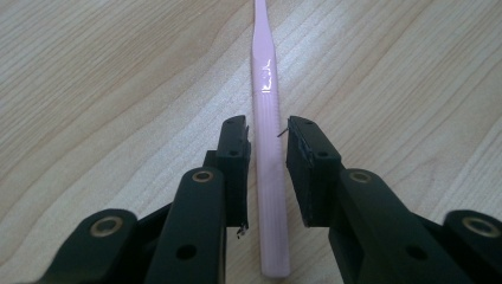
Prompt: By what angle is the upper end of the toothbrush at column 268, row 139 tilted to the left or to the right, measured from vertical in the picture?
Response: Left by 4 degrees.

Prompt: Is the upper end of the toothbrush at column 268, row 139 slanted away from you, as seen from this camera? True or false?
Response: True.

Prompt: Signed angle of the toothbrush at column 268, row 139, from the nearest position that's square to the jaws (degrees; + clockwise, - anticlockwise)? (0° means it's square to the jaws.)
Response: -3

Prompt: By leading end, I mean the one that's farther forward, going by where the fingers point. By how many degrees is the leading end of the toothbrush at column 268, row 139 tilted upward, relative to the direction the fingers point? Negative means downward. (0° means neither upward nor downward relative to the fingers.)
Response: 63

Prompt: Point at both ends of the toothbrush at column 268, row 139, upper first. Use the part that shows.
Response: column 259, row 0 and column 276, row 277

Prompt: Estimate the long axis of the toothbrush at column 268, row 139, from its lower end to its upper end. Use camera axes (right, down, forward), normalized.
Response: (-0.05, -0.99, 0.16)

